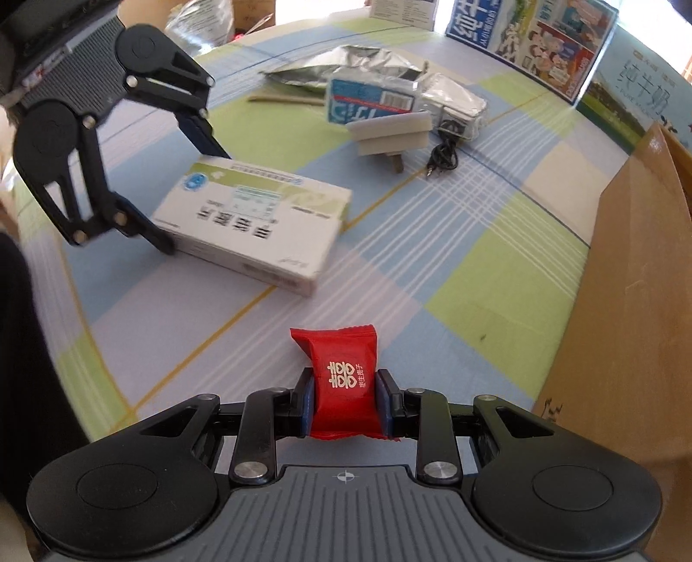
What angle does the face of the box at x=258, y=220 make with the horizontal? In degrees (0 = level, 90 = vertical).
5°
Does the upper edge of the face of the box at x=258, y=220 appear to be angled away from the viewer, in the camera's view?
yep
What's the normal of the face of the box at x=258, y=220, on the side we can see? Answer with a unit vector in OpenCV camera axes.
x=0.07, y=-0.40, z=-0.91
